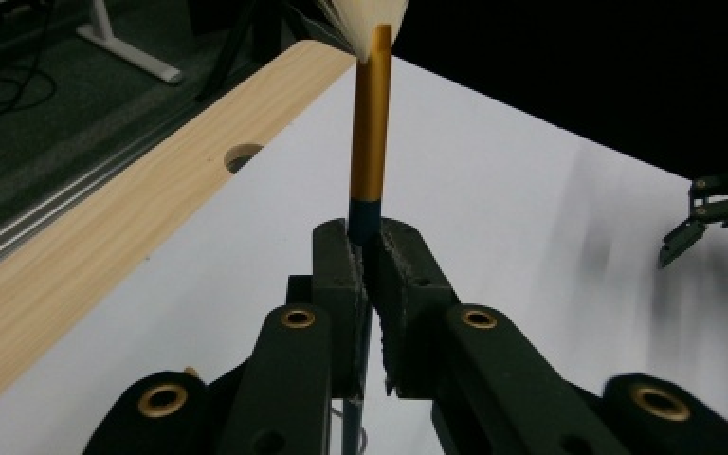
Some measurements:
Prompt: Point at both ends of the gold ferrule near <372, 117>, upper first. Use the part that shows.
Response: <378, 25> and <366, 200>

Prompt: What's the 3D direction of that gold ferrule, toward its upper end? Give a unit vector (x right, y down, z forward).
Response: [0.07, -0.95, -0.29]

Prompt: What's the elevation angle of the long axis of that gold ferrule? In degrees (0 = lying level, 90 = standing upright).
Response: 54°.

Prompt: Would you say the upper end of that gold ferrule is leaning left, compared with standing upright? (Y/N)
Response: Y

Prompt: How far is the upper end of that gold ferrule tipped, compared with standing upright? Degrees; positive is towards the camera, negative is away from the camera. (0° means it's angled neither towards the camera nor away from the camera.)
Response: -35

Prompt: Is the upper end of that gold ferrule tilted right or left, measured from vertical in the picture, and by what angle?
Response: 4° right.

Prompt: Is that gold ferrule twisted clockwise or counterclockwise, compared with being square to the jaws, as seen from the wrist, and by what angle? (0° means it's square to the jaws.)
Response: 2° clockwise.

